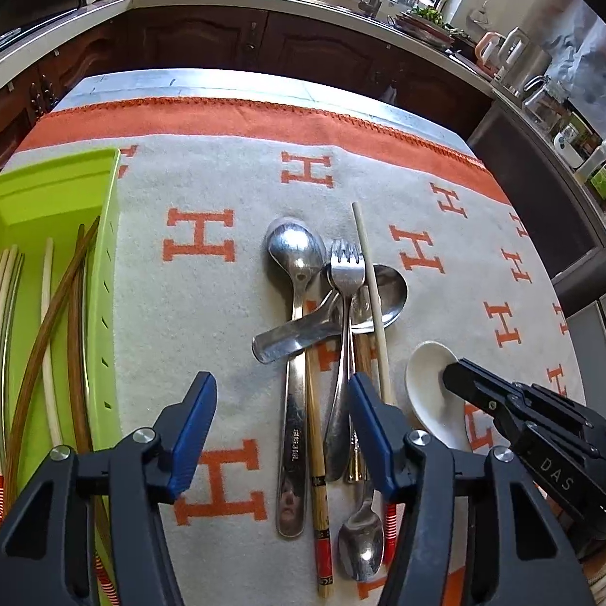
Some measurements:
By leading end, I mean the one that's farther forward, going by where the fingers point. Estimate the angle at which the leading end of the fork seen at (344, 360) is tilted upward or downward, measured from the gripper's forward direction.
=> Up by 53 degrees
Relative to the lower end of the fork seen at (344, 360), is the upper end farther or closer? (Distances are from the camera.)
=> Farther
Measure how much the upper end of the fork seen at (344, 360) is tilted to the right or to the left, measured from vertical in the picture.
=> Right by 4 degrees
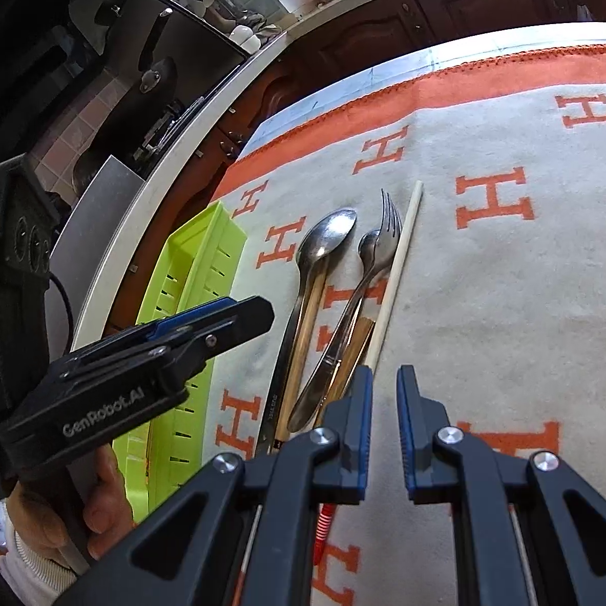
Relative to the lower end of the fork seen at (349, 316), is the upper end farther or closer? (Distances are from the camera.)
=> Farther
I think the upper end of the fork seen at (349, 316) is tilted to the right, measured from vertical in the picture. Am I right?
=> Yes
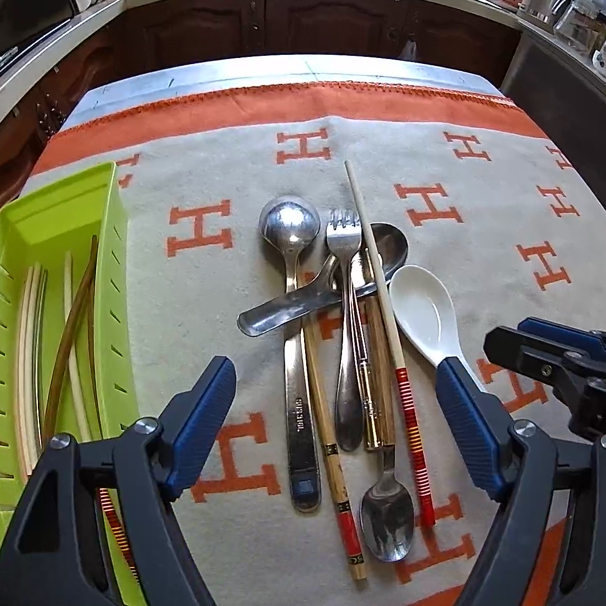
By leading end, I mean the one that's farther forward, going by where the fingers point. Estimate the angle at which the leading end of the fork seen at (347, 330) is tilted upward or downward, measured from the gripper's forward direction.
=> Up by 50 degrees
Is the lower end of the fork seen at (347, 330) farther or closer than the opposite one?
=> Closer
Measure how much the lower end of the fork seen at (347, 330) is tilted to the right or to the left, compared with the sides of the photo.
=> Right by 1 degree
